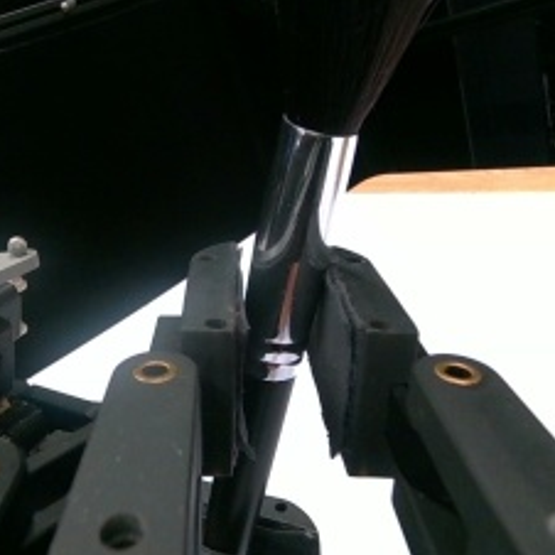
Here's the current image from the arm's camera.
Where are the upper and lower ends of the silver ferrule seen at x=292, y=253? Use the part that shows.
x=315, y=123 and x=269, y=380
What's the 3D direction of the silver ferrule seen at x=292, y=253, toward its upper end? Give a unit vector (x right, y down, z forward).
(0.15, -0.90, -0.42)
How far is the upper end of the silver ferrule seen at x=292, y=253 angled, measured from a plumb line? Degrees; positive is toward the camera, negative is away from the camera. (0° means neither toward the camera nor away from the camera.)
3
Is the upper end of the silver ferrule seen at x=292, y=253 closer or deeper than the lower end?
Closer.
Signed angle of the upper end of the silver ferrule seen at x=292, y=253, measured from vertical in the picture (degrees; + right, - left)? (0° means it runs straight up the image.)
10
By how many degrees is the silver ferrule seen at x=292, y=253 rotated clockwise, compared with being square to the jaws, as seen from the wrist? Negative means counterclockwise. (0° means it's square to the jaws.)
6
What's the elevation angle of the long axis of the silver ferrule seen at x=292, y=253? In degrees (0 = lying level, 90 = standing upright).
62°.
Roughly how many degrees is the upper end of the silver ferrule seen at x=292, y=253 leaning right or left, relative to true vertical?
28° right.
